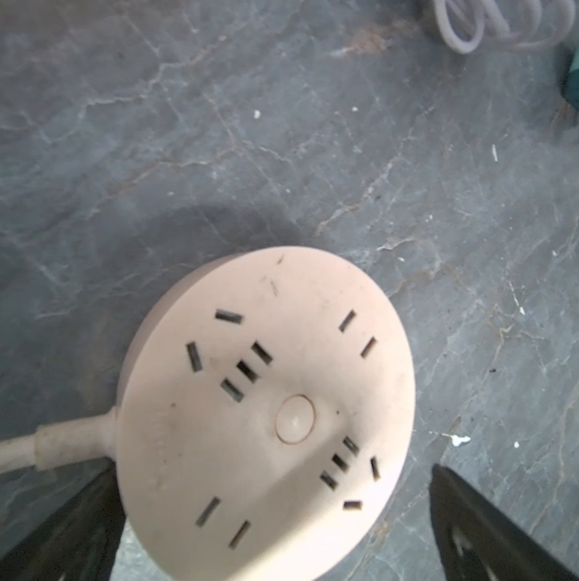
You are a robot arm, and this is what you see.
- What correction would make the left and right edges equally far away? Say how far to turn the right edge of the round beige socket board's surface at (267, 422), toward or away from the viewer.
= Turn it 23 degrees toward the viewer.
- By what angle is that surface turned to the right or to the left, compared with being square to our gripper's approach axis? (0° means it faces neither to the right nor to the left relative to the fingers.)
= 26 degrees to the right.
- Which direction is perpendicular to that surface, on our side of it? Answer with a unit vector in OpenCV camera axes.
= [0.44, -0.05, -0.90]
